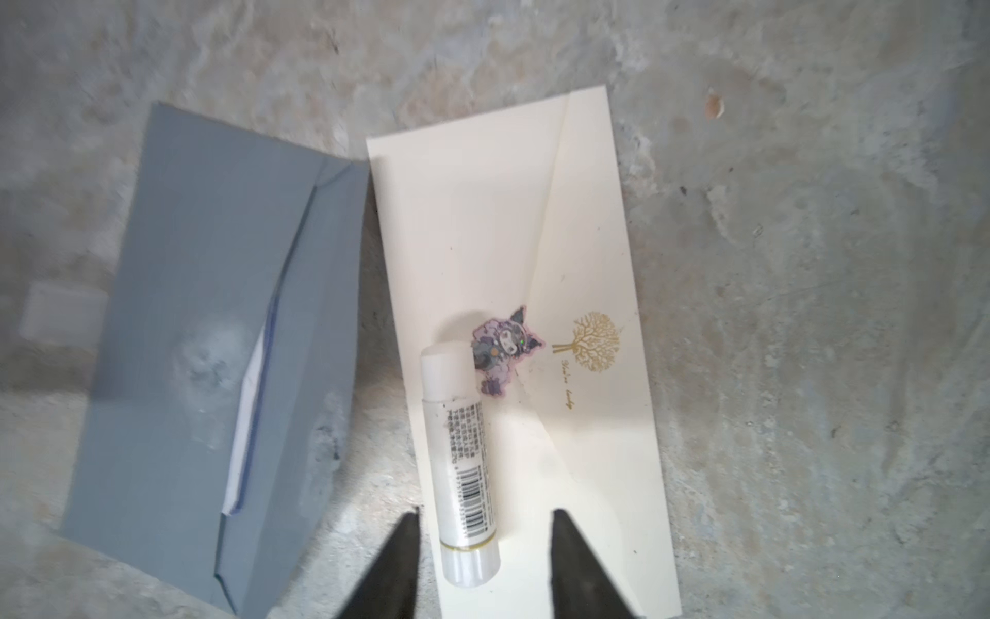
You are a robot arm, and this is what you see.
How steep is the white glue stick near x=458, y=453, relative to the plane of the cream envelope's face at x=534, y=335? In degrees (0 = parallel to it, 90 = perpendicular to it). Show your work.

Ends: lower x=473, y=586; upper x=445, y=342
Axis, upper to lower (right, down, forward): [0.12, 0.99, 0.01]
Other normal: [-0.05, -0.03, -1.00]
Result: 2°

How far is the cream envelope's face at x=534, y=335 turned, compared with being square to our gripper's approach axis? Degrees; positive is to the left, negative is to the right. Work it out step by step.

Normal (right, down, forward): [-0.05, -0.03, -1.00]
Fingers: [-0.05, -0.39, 0.92]
Result: 7

